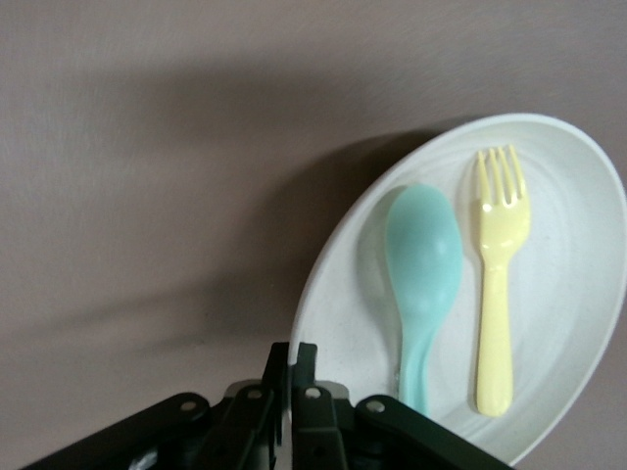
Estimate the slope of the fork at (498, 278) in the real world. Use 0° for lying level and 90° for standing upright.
2°
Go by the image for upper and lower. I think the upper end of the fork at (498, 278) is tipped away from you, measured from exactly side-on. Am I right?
no
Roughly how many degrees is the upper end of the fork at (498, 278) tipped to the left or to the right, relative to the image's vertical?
right by 3°
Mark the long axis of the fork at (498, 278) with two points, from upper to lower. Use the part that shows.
(505, 145) and (489, 416)
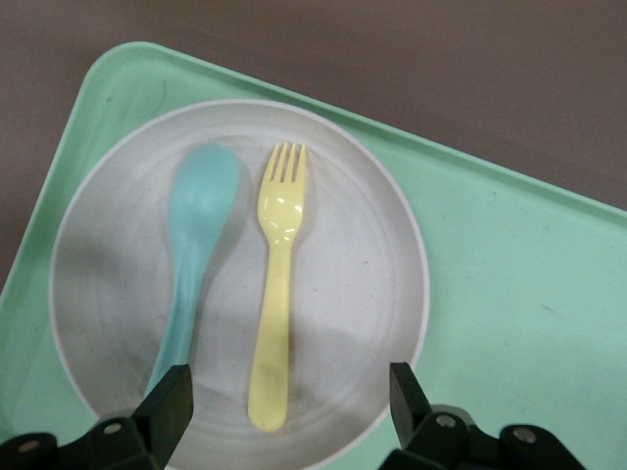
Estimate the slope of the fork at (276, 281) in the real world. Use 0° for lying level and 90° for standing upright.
3°
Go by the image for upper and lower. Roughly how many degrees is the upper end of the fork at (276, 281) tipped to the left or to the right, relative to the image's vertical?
right by 4°
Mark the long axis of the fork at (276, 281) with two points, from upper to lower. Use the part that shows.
(285, 142) and (266, 431)
